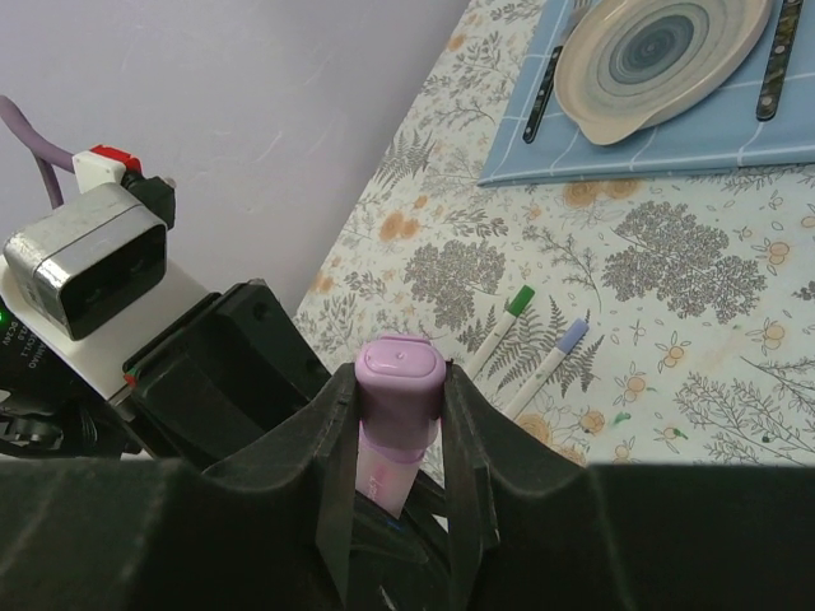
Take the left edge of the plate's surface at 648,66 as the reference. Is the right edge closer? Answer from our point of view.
yes
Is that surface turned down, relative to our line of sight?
no
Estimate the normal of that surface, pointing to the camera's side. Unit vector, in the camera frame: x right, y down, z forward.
(-0.69, -0.36, -0.63)
